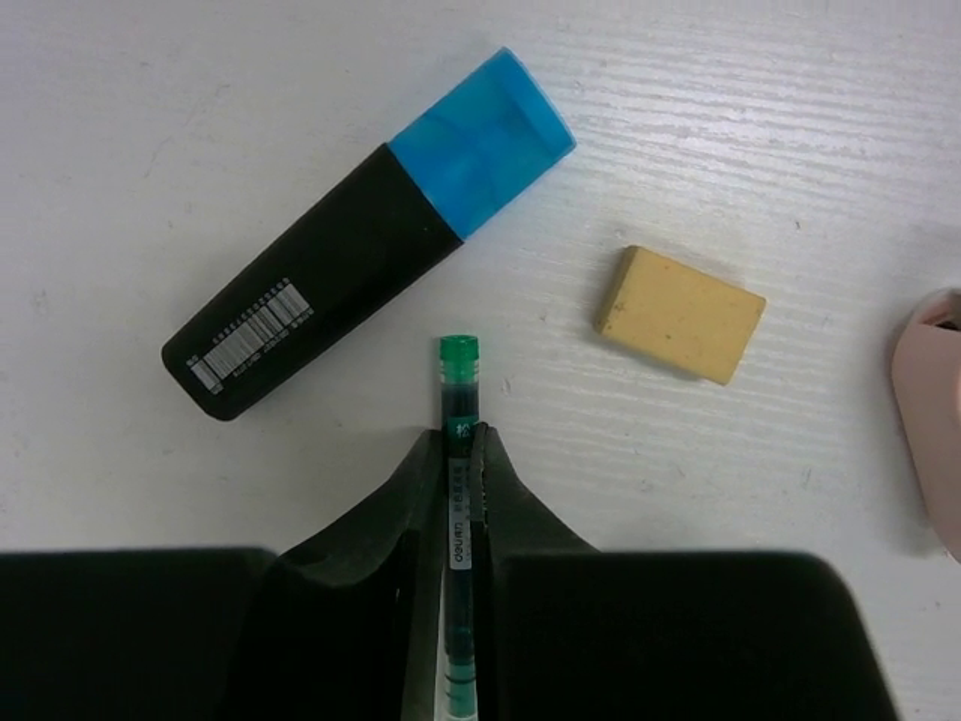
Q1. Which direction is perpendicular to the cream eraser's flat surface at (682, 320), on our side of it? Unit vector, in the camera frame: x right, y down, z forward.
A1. [-0.05, 0.23, -0.97]

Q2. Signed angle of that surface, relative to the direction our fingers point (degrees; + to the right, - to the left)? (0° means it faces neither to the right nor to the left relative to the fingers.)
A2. -3

